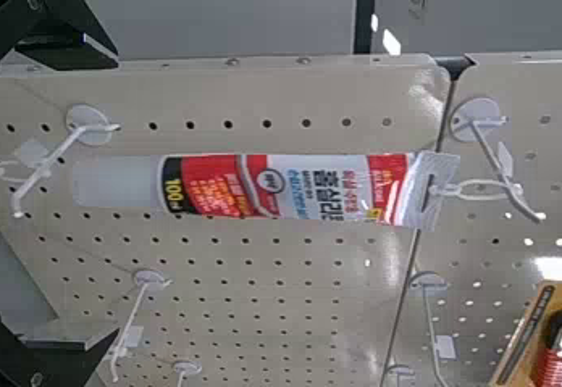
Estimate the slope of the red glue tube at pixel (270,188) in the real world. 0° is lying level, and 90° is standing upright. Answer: 0 deg
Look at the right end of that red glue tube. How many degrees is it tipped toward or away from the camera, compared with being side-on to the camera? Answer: 6 deg toward the camera
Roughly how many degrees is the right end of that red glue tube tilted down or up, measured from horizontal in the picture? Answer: 2 deg down
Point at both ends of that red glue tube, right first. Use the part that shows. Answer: (456,194) and (73,182)
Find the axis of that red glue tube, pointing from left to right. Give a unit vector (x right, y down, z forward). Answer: (1.00, 0.03, -0.05)
